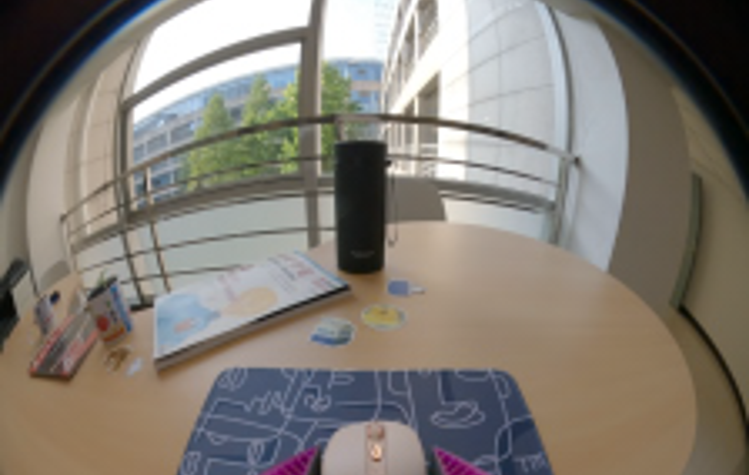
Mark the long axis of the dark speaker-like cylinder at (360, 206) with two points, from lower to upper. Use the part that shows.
(362, 272) and (358, 141)
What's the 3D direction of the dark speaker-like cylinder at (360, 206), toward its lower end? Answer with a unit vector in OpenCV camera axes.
(0.01, 0.96, 0.27)
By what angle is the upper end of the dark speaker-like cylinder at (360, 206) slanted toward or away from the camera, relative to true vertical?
1 degree away from the camera.
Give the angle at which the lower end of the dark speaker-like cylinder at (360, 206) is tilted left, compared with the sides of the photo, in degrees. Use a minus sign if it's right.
-2
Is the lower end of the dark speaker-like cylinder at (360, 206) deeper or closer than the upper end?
Deeper.
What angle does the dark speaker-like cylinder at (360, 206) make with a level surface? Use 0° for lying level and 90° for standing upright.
88 degrees.
